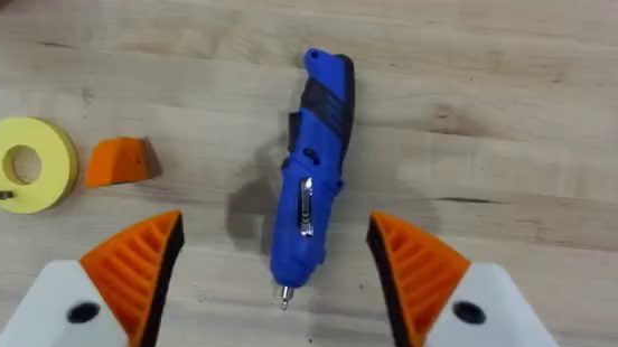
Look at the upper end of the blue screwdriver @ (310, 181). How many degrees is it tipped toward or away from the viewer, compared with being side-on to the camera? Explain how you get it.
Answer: Ends: upper (336, 52); lower (286, 305)
Axis, lower to upper (right, down, forward): [0.19, -0.98, 0.04]
Result: away by 1 deg
